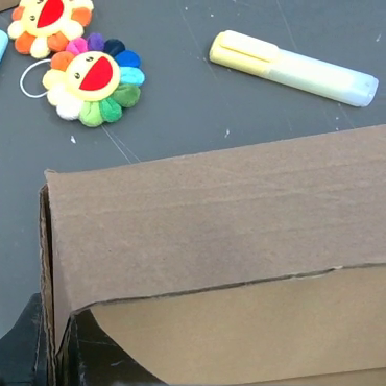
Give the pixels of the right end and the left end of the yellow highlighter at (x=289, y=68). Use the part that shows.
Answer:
(x=375, y=95) and (x=213, y=42)
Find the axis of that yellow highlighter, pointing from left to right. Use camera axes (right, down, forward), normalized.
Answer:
(0.92, 0.37, 0.14)
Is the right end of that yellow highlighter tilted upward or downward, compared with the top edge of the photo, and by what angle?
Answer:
18° downward
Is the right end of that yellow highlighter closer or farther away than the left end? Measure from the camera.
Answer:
farther away
